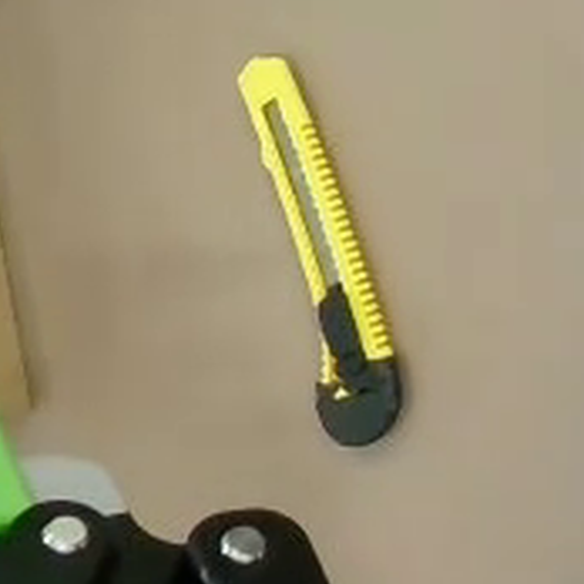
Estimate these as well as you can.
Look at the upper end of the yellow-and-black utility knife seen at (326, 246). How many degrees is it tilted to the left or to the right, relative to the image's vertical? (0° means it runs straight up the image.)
To the left by 18°
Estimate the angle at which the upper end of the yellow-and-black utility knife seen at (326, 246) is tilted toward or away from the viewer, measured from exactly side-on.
Away from the viewer by 8°
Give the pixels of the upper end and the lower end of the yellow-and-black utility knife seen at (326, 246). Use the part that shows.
(258, 58) and (382, 438)
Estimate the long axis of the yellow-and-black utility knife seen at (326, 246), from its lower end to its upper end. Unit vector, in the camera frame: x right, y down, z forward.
(-0.33, -0.94, 0.11)
